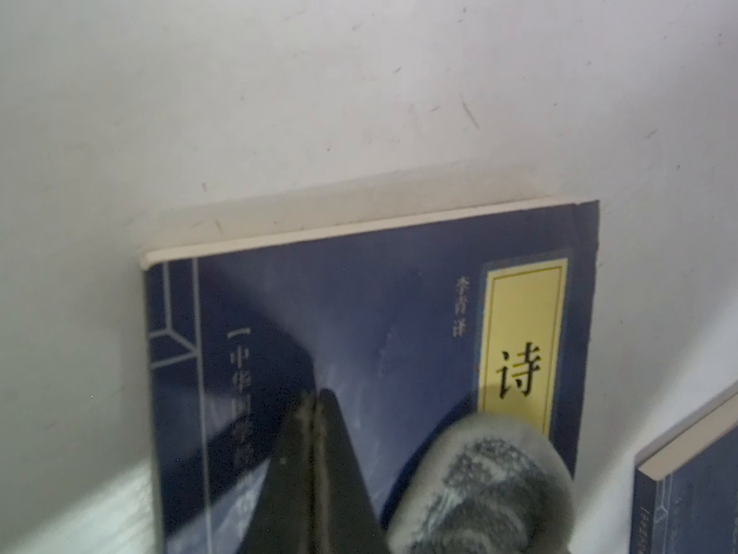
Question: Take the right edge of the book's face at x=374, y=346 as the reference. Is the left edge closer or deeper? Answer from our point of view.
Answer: closer

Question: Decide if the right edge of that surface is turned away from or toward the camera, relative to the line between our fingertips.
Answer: away from the camera

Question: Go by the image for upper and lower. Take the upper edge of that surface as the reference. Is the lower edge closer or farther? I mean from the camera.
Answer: farther

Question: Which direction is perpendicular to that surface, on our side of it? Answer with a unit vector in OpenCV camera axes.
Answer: [0.52, 0.35, -0.78]

